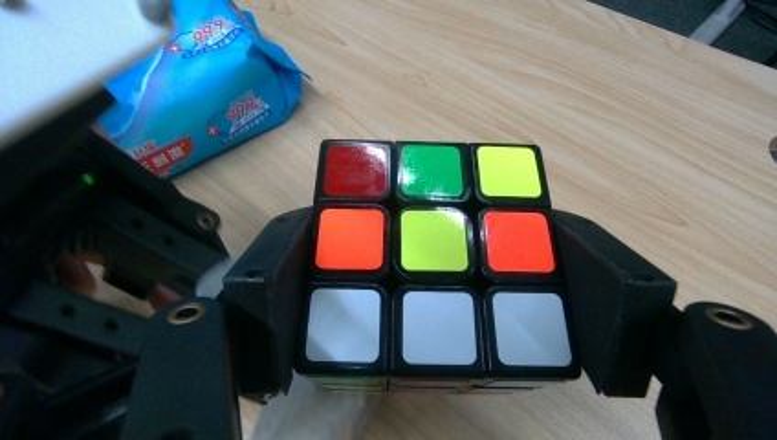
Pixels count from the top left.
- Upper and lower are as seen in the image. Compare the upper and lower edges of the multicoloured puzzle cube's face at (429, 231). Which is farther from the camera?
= the upper edge
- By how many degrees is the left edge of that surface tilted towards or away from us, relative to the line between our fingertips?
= 1° towards us
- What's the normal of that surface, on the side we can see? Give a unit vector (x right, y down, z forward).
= x=0.03, y=-0.47, z=-0.88
